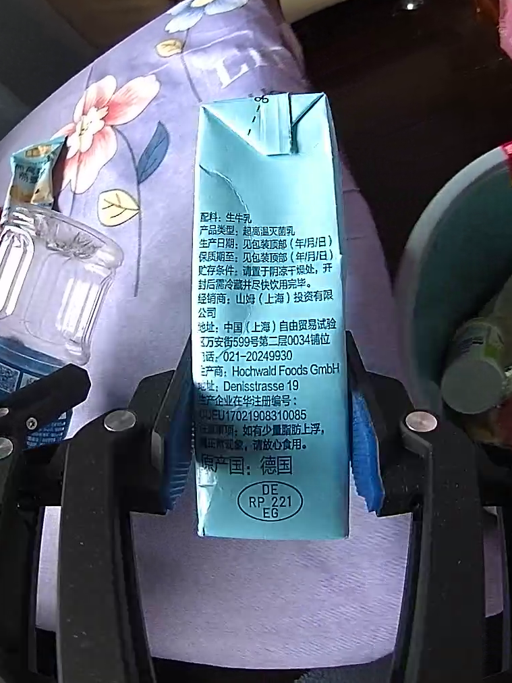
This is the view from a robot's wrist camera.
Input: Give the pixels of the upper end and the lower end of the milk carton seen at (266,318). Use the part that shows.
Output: (265,92) and (268,542)
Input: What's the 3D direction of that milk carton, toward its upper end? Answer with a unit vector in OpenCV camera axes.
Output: [0.00, -1.00, 0.02]
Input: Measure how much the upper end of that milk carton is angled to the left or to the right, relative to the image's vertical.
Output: 0 deg
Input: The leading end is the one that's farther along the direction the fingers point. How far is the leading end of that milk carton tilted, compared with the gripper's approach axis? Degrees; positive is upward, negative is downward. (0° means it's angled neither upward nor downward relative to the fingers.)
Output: 60
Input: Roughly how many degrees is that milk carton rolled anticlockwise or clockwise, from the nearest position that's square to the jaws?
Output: 1 deg anticlockwise
